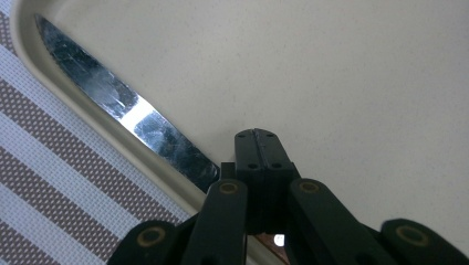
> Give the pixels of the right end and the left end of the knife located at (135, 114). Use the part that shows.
(215, 182) and (26, 21)
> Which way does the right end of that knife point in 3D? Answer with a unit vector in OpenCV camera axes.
(0.75, 0.66, 0.07)
